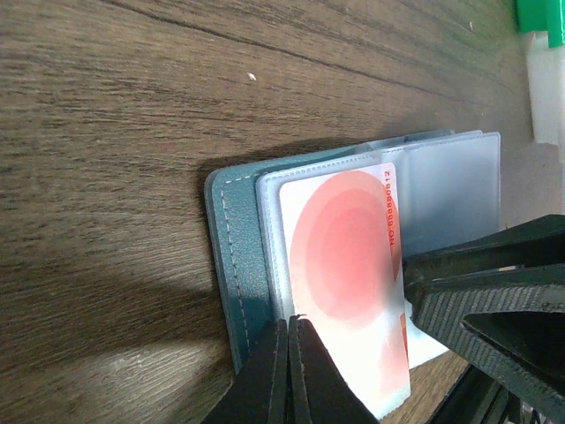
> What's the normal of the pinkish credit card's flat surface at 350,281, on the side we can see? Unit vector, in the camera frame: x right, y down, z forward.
(0.63, 0.03, -0.77)
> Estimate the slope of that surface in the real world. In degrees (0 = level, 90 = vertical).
5 deg.
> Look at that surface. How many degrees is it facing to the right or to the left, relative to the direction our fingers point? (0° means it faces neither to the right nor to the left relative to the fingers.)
42 deg right.
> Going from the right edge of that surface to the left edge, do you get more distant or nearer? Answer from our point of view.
Nearer.
